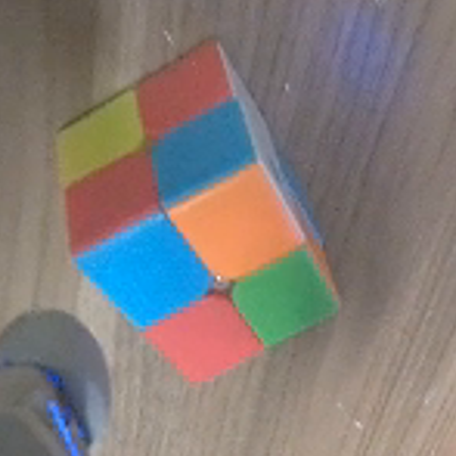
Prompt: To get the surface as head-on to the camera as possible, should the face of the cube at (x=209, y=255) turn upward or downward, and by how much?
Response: Turn it up by 38 degrees.

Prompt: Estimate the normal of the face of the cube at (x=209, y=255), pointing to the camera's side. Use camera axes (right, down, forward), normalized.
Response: x=0.14, y=0.58, z=-0.80

